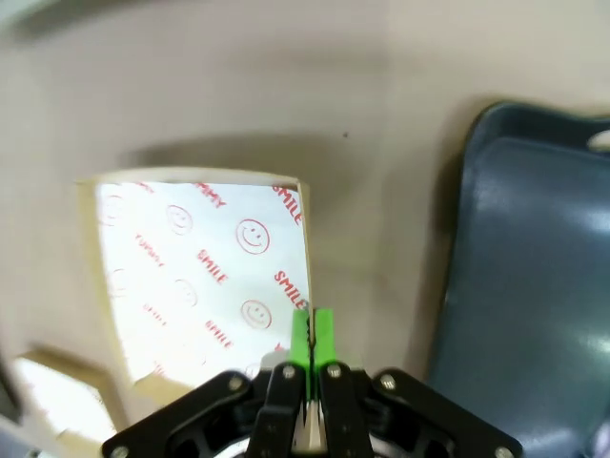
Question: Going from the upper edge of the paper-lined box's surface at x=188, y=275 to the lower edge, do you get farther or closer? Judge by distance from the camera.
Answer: Farther

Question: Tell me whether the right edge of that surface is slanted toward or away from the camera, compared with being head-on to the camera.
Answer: Toward the camera

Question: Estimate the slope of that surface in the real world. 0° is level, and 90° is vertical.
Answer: 8°

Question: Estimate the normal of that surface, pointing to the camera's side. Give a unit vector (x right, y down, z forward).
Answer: (-0.24, 0.31, -0.92)

